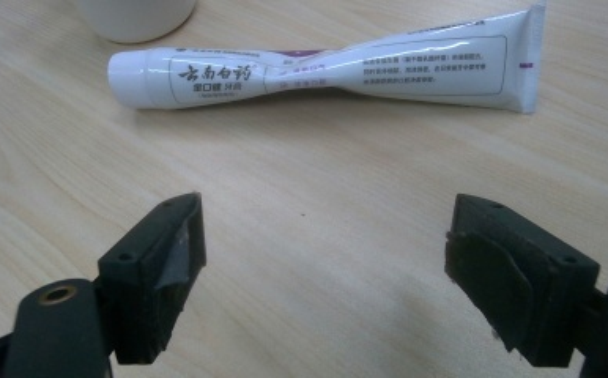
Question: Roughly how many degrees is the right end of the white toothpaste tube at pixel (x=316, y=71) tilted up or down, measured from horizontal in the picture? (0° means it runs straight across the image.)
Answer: Up by 3°.

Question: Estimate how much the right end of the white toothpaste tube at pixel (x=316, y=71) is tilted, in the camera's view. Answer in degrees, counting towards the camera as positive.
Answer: 0

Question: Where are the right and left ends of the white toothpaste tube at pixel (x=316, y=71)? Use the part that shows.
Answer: (x=543, y=61) and (x=109, y=82)

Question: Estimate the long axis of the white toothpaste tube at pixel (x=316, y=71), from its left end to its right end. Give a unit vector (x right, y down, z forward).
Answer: x=1.00, y=-0.03, z=-0.04

